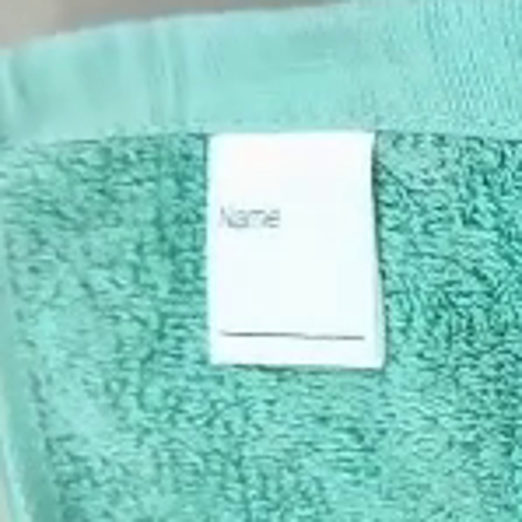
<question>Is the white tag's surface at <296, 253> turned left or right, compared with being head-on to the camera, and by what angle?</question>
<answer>39 deg left.</answer>
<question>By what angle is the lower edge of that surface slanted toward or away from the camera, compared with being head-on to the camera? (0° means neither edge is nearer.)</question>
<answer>8 deg away.</answer>
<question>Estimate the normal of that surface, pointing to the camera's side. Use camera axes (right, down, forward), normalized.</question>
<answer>[-0.65, 0.11, -0.76]</answer>
